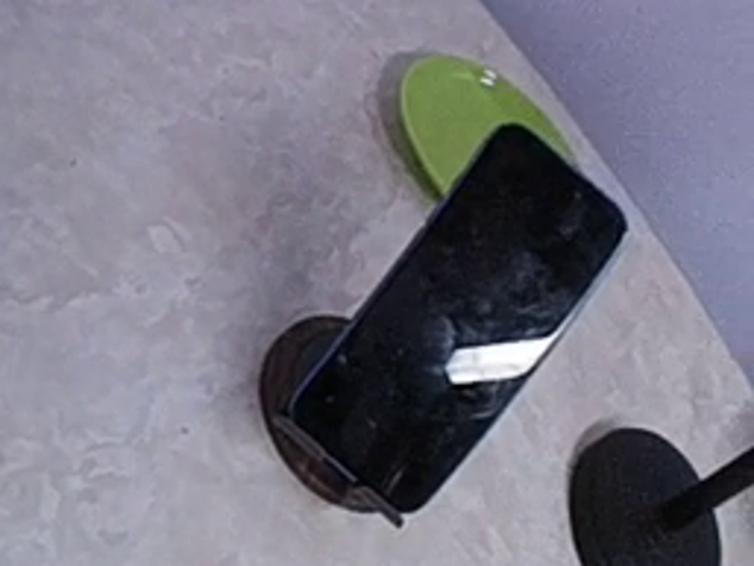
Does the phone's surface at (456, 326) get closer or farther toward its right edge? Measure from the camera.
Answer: Farther.
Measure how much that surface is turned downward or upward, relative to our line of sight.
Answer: Down by 6°.
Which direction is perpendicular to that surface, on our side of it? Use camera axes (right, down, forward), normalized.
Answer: (0.07, 0.07, -1.00)
